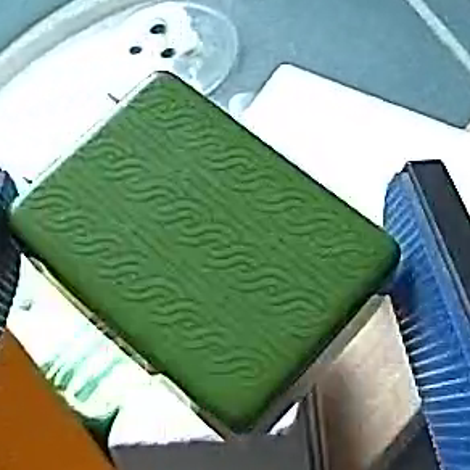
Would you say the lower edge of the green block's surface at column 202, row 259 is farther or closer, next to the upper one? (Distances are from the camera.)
closer
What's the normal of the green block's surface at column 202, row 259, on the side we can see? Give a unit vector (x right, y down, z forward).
(-0.02, -0.34, -0.94)
